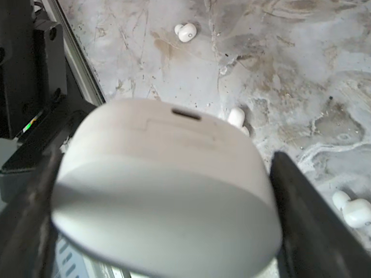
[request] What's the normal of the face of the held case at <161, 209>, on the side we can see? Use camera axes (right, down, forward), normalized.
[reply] x=-0.04, y=0.65, z=-0.76
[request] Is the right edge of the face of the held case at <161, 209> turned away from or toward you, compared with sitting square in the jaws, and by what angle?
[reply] 6 degrees toward me
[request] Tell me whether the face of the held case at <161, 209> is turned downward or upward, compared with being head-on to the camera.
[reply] downward
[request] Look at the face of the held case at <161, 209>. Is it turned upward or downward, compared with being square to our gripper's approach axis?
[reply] upward
